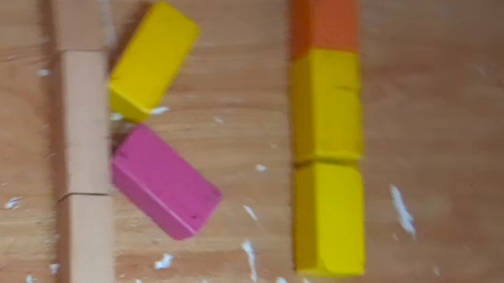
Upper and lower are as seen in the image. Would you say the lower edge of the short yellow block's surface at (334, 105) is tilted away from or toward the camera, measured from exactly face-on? Toward
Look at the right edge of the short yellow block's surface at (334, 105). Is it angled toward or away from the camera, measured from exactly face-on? Away
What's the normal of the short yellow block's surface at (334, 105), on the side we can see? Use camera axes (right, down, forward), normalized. [0.63, -0.38, -0.68]
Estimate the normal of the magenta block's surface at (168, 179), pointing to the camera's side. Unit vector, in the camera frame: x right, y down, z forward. [0.65, -0.37, -0.67]
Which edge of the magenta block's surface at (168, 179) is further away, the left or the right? Right
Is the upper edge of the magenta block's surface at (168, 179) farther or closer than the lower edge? Farther
